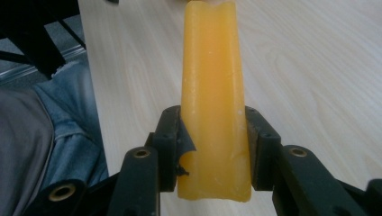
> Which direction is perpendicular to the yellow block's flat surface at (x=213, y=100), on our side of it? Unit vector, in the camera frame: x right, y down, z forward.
[-0.08, -0.35, -0.93]
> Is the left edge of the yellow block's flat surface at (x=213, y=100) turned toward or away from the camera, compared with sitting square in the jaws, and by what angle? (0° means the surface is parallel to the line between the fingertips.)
5 degrees away from the camera
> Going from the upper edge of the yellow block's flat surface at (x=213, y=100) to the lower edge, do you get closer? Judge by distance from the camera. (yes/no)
yes
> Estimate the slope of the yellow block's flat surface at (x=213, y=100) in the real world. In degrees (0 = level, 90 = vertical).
7 degrees
